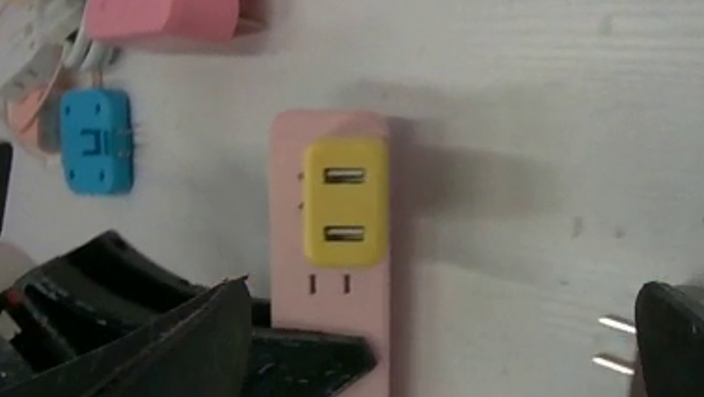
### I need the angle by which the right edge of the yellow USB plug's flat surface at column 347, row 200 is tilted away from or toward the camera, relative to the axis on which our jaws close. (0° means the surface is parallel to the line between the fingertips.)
away by 2°

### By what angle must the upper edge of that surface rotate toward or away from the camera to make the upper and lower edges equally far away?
turn it away from the camera by 6°

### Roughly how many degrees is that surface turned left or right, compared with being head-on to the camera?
left by 6°

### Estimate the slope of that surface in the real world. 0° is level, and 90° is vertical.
42°

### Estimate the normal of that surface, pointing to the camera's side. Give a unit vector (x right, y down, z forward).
x=-0.10, y=0.10, z=-0.99

